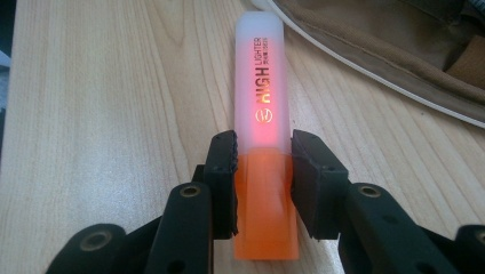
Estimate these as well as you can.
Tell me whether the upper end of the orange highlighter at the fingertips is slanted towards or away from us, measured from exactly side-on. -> away from us
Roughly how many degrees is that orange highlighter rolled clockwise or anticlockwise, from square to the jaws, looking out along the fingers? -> 0°
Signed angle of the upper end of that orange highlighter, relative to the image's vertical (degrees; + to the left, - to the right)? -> 2
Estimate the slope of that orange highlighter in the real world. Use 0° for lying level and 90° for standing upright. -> 2°
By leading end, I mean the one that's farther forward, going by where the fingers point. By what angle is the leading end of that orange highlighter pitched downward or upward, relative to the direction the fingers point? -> upward by 49°
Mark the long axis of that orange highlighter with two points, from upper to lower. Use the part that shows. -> (257,11) and (266,259)
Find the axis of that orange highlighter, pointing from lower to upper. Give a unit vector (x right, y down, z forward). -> (0.00, -0.92, 0.40)
